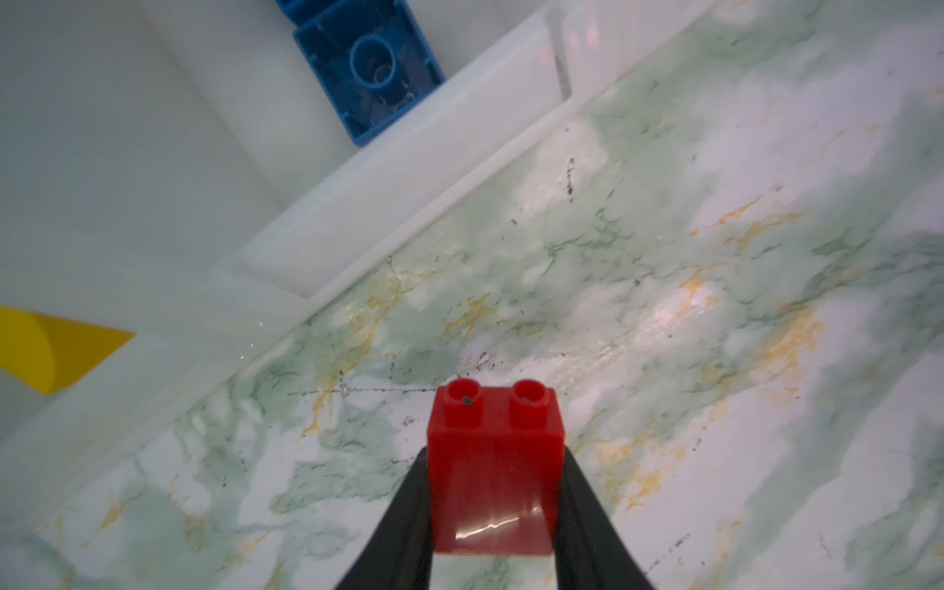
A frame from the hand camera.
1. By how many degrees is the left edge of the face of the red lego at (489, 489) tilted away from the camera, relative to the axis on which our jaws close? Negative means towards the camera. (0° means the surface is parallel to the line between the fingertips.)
2
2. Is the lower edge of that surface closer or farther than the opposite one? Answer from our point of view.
Farther.
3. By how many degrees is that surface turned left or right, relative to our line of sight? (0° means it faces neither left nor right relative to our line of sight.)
2 degrees left.
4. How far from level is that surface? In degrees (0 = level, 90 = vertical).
3 degrees.
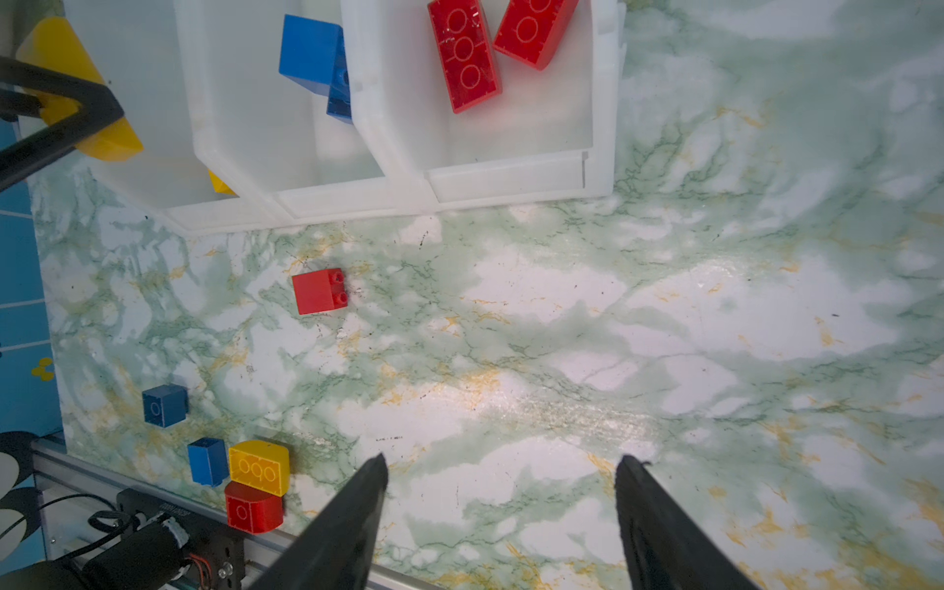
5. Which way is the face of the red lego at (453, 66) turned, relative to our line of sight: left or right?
Left.
